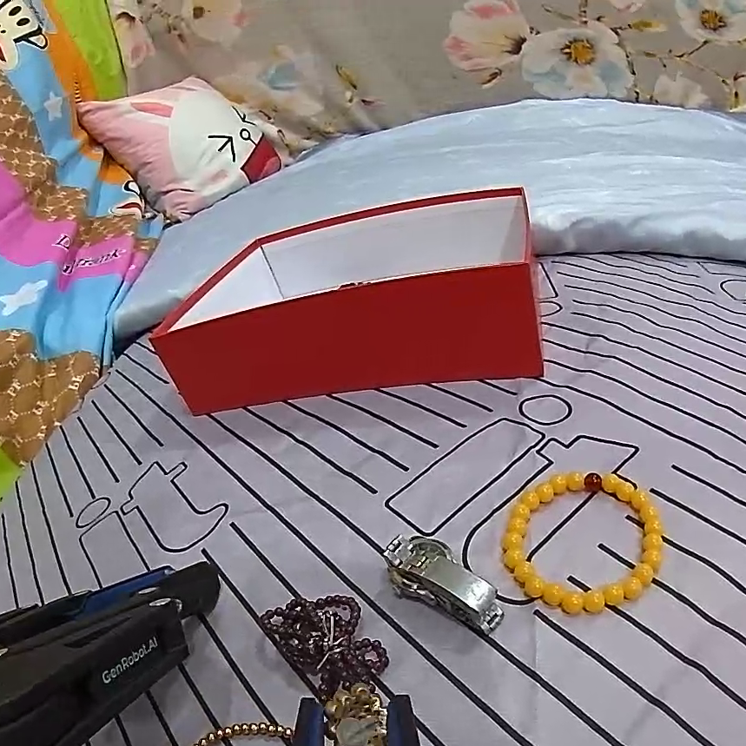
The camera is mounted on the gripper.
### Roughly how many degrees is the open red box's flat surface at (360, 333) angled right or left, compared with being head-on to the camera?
15 deg left.

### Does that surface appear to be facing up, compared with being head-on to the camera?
No.

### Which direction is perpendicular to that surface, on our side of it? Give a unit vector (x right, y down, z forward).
[-0.21, 0.56, -0.80]

